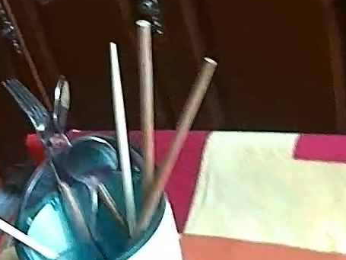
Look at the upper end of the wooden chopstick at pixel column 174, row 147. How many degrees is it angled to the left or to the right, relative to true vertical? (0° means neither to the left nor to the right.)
Right by 37°
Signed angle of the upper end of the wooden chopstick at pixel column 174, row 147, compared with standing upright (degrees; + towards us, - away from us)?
4
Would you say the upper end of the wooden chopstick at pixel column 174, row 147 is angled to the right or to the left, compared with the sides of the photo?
Right
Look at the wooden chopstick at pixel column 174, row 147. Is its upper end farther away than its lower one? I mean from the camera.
No
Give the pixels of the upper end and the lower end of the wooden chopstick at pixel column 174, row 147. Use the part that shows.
column 212, row 59 and column 137, row 236
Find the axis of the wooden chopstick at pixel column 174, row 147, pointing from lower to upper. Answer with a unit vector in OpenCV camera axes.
x=0.35, y=-0.83, z=-0.44
